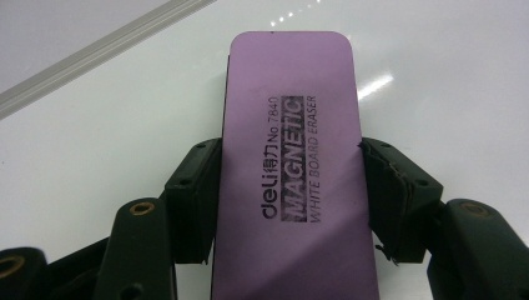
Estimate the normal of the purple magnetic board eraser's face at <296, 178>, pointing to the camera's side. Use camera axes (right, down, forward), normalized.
[-0.02, -0.32, -0.95]
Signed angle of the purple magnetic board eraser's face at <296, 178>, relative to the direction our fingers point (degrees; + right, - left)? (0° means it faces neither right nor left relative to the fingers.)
-2
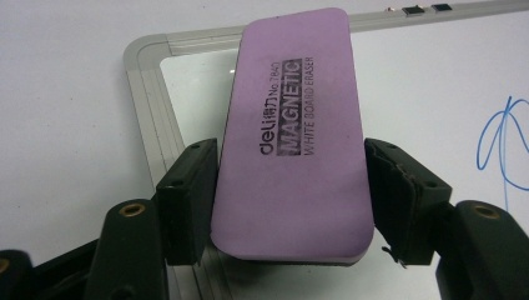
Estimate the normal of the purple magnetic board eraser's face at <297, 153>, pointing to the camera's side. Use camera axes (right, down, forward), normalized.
[-0.08, -0.41, -0.91]
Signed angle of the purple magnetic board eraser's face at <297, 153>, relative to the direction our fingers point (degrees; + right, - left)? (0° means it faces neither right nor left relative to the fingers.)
-6
